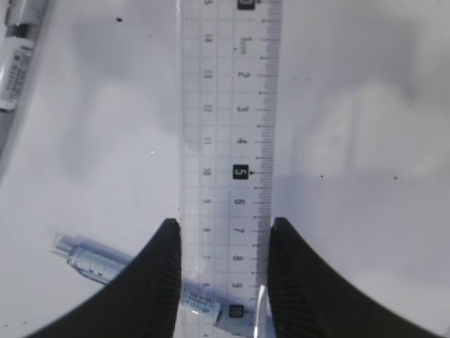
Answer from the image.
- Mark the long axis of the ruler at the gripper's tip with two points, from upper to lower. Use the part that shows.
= (231, 0) and (224, 337)
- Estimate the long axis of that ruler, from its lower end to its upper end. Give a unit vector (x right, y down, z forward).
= [0.02, -0.95, -0.31]
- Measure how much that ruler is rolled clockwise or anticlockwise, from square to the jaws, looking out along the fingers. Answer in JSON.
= {"direction": "clockwise", "degrees": 1}
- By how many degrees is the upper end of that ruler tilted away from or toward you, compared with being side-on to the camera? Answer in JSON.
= {"direction": "toward", "degrees": 21}
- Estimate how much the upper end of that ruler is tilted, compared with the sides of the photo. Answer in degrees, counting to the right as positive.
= 1
